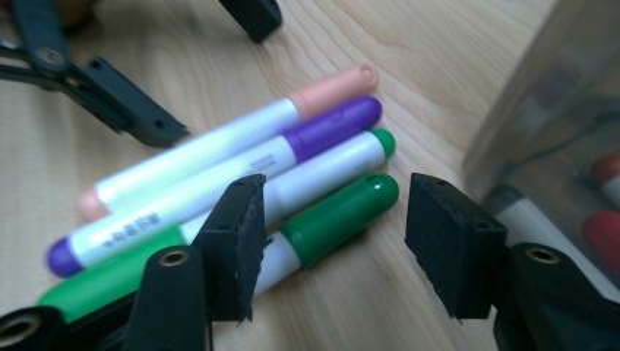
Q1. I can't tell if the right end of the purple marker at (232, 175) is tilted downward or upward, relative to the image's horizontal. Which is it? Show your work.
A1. Ends: right (379, 103); left (49, 265)
Result: up

